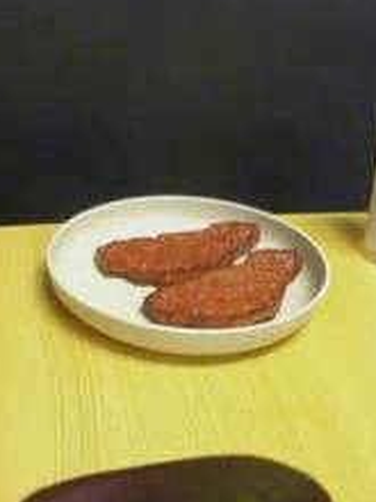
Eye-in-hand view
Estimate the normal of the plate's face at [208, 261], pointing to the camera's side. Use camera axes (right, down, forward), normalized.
(0.03, -0.85, -0.52)

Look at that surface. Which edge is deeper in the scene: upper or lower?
The upper edge

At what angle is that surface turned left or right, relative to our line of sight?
5° right

